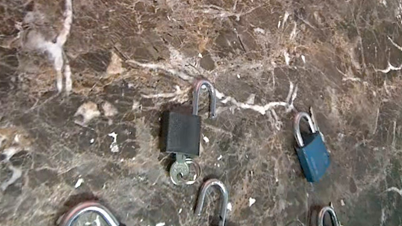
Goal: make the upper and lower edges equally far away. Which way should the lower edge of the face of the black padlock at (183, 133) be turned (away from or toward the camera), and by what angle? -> turn it away from the camera by 3 degrees
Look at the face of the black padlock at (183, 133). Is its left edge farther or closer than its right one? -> closer
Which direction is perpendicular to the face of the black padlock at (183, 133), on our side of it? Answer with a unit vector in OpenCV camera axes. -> (0.67, -0.09, -0.74)
